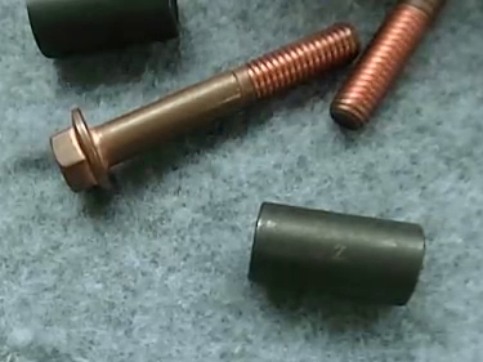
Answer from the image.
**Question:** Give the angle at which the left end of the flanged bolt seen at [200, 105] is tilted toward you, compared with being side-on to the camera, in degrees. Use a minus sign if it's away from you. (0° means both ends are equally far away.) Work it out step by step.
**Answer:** Ends: left [57, 165]; right [358, 37]
Axis, right to left (right, down, forward): [-0.90, 0.37, -0.22]
Result: 12

